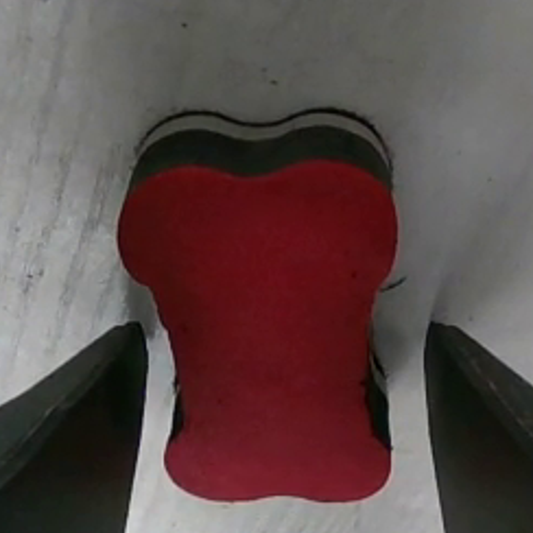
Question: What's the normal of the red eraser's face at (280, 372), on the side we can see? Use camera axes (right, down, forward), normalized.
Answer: [-0.08, 0.60, -0.79]

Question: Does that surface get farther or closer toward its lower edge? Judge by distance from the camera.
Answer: farther

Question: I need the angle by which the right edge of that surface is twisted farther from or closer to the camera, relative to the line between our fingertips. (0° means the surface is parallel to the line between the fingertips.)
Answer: 3 deg closer

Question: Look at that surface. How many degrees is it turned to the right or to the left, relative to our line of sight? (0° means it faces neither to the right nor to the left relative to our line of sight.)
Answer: 5 deg left

